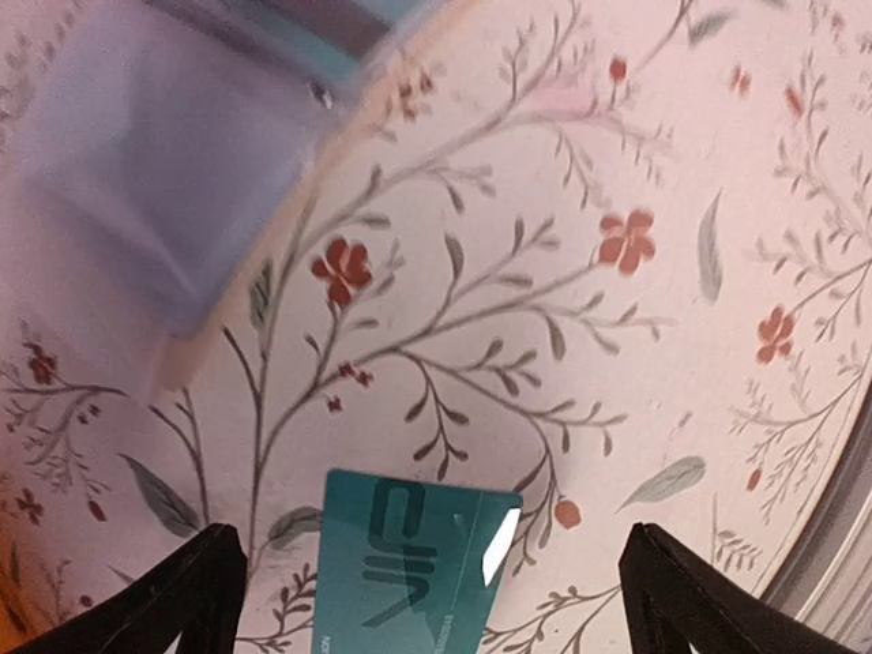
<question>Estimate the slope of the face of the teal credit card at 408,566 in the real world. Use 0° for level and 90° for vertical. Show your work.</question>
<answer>Normal (right, down, forward): [0.06, 0.13, -0.99]
Up: [0.06, 0.13, -0.99]
Result: 0°.</answer>
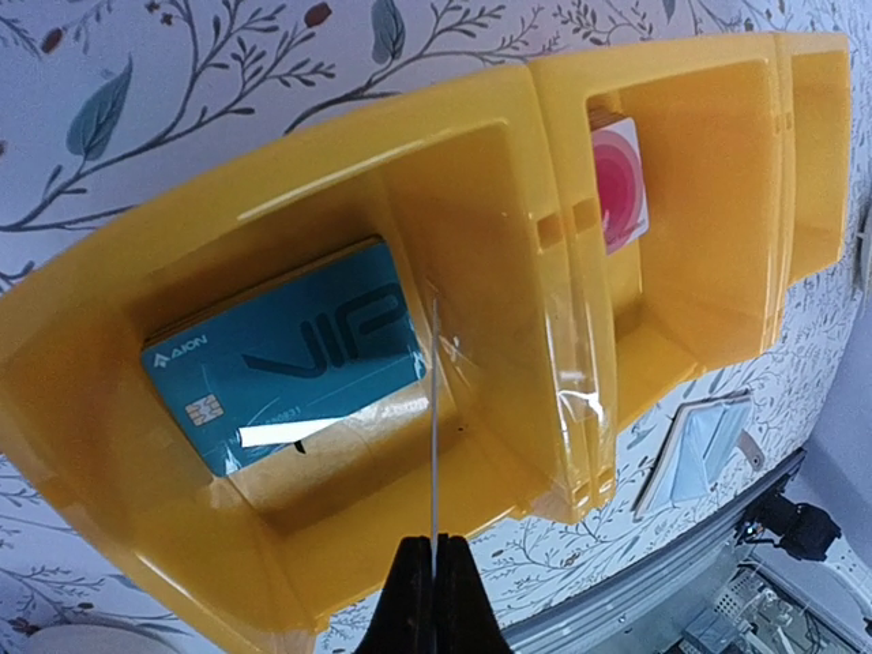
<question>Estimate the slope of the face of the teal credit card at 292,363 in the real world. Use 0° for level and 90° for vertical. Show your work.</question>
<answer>Normal (right, down, forward): [0.45, 0.35, -0.82]
Up: [0.46, 0.36, -0.82]
Result: 0°.</answer>
